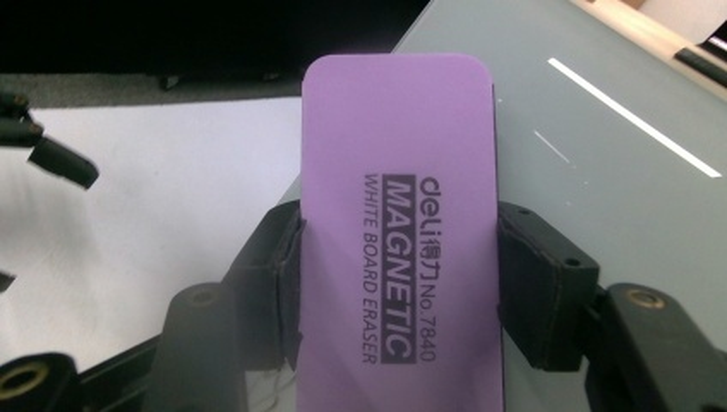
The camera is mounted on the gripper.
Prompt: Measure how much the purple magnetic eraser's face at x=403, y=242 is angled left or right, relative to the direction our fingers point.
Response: Left by 4°.

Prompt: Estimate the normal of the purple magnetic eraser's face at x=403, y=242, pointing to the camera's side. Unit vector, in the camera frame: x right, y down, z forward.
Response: (-0.06, -0.07, -1.00)

